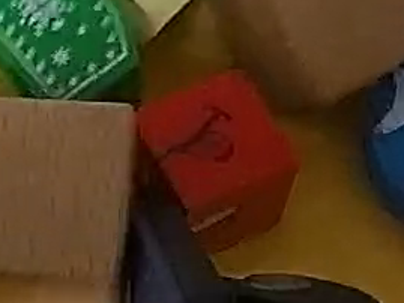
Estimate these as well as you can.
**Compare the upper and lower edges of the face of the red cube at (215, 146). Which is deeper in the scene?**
upper

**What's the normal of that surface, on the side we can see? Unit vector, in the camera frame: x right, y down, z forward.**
(0.11, -0.42, -0.90)

